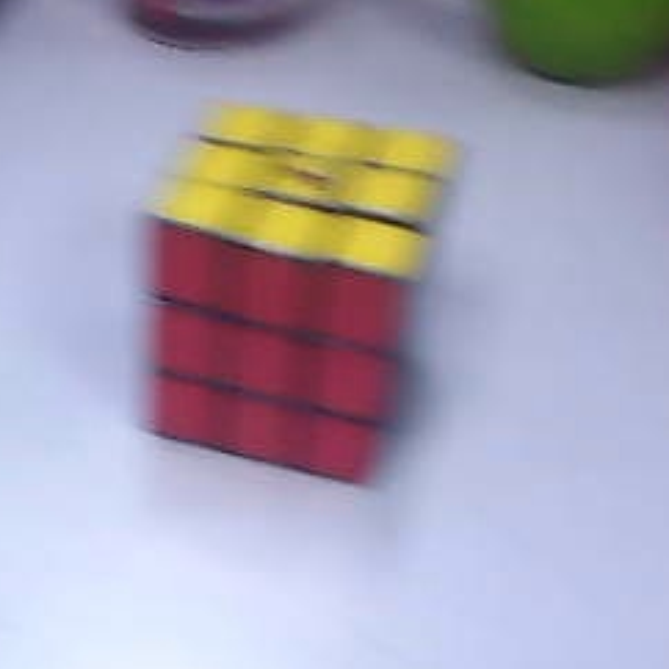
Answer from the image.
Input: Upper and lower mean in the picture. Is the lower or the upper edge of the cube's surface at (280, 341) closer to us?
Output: The upper edge
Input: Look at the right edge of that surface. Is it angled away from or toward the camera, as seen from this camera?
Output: Toward the camera
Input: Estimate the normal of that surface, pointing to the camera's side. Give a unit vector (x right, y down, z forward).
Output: x=-0.23, y=0.52, z=-0.82
